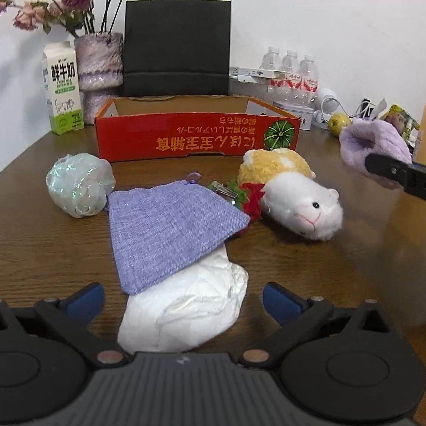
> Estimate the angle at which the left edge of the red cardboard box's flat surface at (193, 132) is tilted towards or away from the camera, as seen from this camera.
towards by 12 degrees
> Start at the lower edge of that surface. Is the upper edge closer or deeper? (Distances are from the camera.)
closer
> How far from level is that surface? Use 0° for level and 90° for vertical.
87 degrees
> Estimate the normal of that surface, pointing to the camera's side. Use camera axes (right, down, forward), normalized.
[0.25, 0.59, -0.77]
